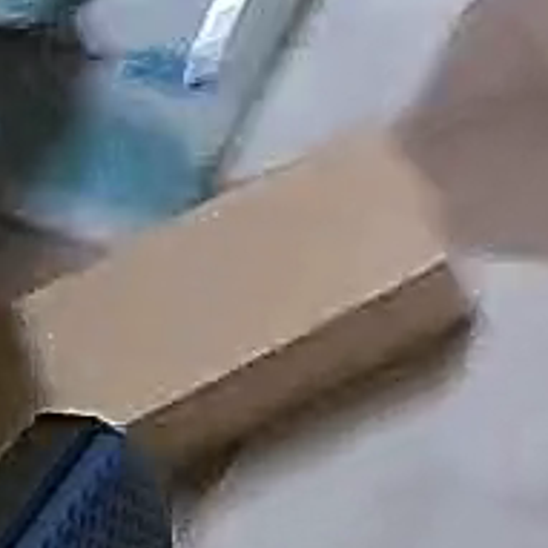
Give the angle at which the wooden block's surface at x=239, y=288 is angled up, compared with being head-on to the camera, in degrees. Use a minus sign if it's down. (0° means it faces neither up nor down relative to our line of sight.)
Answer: 28
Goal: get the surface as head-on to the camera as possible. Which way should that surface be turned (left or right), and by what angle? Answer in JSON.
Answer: {"turn": "right", "degrees": 24}
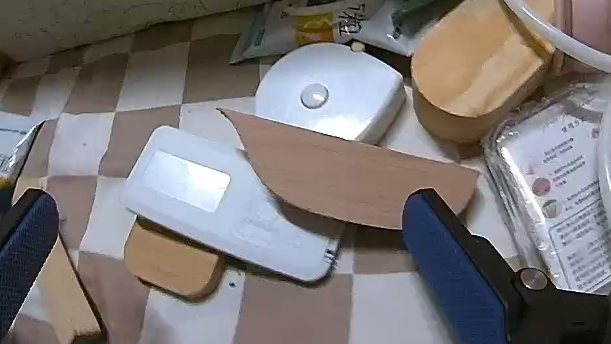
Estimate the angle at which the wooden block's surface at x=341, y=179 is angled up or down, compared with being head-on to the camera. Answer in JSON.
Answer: {"direction": "up", "degrees": 4}
